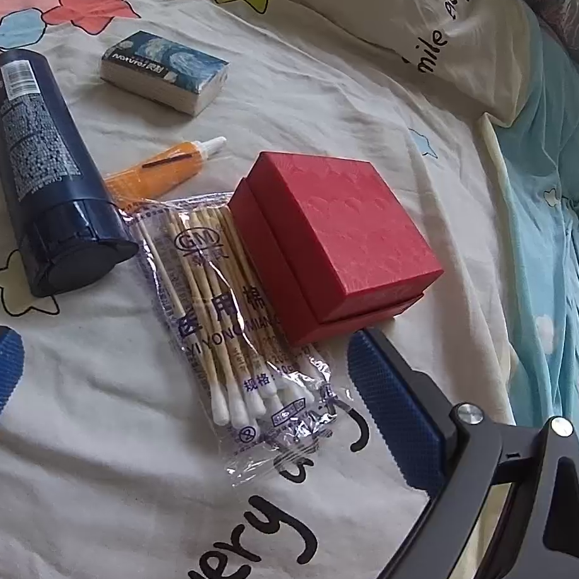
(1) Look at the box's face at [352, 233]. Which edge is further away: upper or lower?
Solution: The upper edge.
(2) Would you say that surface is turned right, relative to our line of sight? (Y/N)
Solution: Y
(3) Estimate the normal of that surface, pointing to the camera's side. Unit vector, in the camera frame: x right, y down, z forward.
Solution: (0.49, -0.51, -0.71)
